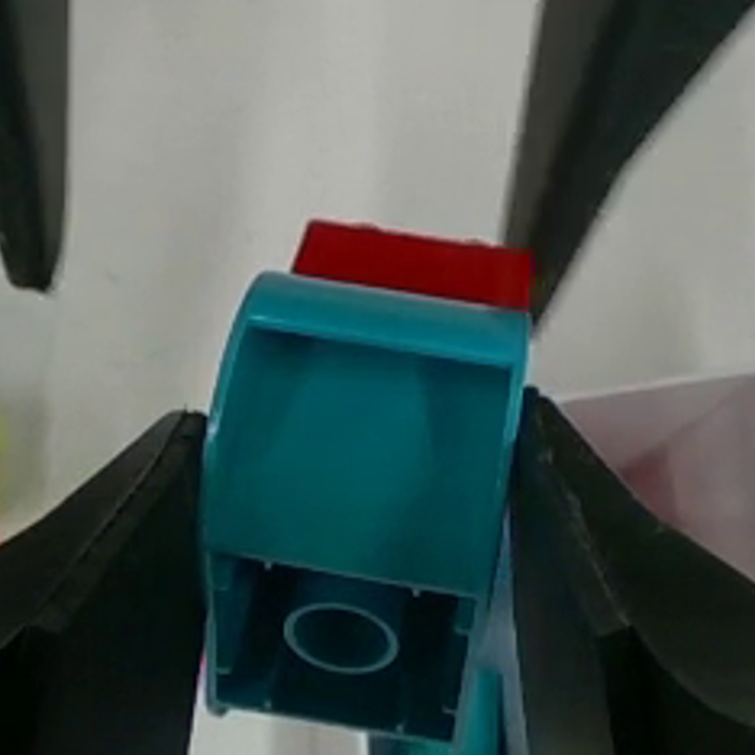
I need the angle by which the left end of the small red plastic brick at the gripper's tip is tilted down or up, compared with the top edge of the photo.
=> Up by 8 deg.
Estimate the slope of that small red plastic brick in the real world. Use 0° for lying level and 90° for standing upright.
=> 12 deg.
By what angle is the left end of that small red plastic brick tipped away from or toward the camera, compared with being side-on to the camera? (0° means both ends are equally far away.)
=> Away by 3 deg.
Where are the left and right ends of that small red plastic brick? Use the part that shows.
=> (295,247) and (533,281)
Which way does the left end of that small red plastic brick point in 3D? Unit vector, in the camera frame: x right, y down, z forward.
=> (-0.99, -0.15, 0.07)
